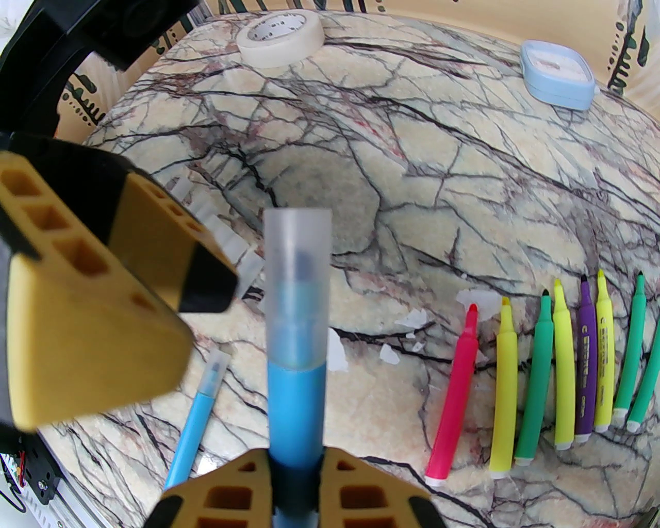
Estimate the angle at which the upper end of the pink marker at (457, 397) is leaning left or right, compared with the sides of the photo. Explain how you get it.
Ends: upper (473, 304); lower (431, 487)
Result: 13° right
